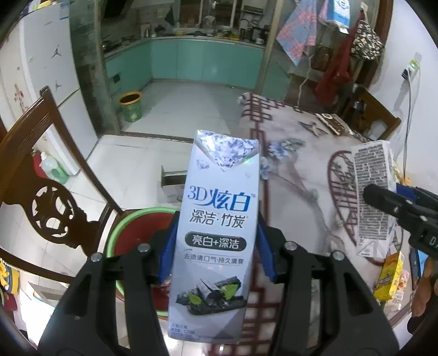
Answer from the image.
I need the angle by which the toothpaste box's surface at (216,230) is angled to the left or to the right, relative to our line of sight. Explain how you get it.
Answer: Normal (right, down, forward): [0.12, -0.33, -0.94]
Result: right by 6°
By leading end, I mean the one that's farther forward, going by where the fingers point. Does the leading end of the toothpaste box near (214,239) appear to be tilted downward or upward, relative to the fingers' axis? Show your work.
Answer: Ends: upper (224,132); lower (203,342)
Axis, lower to upper (right, down, forward): [0.09, -0.94, 0.33]
Fingers: [-0.02, -0.30, 0.95]
Result: up
